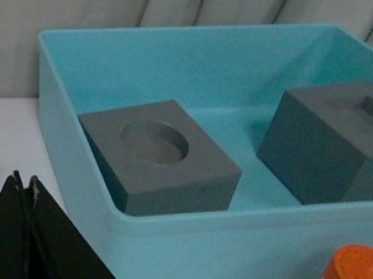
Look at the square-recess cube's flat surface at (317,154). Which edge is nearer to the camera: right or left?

right

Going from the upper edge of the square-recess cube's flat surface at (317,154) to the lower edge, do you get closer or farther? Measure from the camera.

farther

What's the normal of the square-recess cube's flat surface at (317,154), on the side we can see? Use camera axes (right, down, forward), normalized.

[-0.84, 0.14, -0.53]

